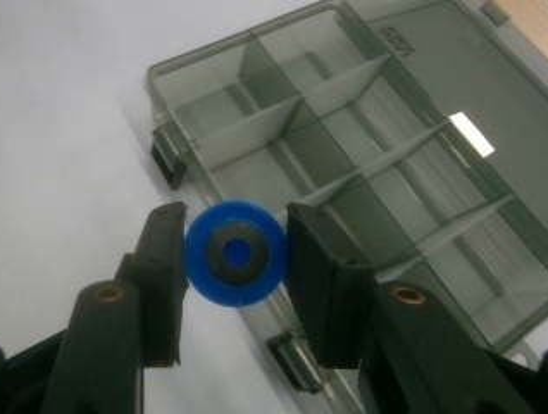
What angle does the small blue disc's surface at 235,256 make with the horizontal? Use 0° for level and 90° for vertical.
22°.
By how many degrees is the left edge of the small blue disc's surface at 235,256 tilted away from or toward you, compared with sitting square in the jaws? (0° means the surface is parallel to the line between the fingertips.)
Away from me by 2°.
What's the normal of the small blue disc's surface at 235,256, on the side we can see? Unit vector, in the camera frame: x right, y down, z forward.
x=0.17, y=0.00, z=-0.99
